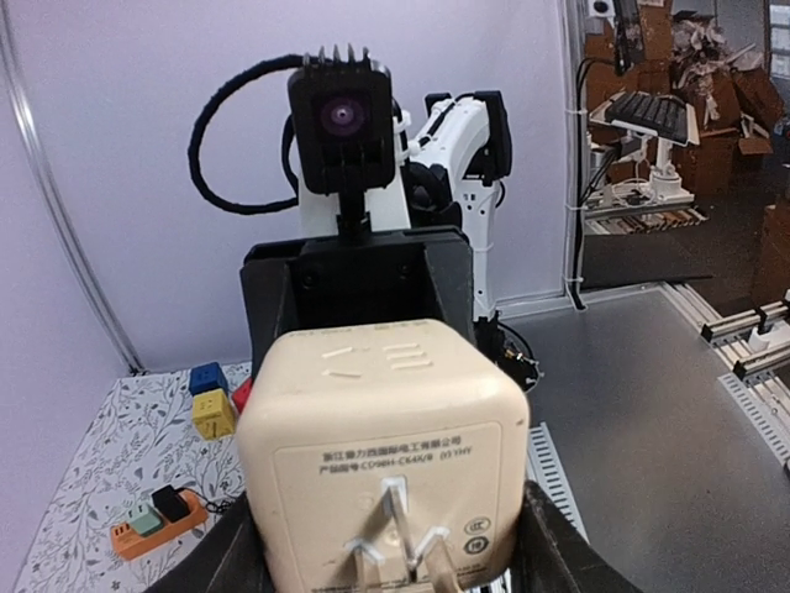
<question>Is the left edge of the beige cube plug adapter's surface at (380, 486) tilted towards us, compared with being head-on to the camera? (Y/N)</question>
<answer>Y</answer>
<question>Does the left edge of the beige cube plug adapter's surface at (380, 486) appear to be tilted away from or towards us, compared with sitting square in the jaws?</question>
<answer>Towards</answer>
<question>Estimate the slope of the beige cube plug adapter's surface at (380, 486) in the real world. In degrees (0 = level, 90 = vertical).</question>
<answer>67 degrees</answer>
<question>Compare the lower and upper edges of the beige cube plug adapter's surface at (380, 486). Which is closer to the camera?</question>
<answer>Upper</answer>
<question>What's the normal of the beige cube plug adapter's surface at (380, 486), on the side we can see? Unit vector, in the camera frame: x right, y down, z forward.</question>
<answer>(0.15, 0.13, -0.98)</answer>
